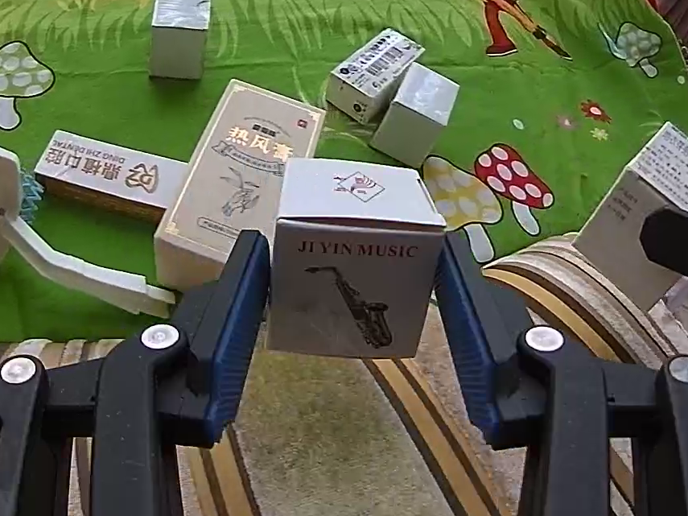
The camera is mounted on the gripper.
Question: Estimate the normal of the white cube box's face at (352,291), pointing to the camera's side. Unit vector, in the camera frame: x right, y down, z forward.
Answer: [0.04, 0.50, -0.86]

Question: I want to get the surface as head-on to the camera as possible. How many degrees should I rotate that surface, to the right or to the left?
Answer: Turn it left by 4°

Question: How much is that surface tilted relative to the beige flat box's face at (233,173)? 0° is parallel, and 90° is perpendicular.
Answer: 56°

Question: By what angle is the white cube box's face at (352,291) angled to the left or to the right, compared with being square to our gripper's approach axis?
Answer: Right by 2°

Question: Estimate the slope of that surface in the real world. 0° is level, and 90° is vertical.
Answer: 57°

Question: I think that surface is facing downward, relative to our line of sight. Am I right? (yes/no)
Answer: Yes

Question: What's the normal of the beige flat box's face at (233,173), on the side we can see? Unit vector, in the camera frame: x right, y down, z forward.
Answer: [0.29, -0.41, -0.86]

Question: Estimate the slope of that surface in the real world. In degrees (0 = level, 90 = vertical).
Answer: 0°

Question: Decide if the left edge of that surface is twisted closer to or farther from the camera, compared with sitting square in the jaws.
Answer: Closer

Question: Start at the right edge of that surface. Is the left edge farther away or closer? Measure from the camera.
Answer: Closer

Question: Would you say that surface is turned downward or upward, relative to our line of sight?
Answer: Up

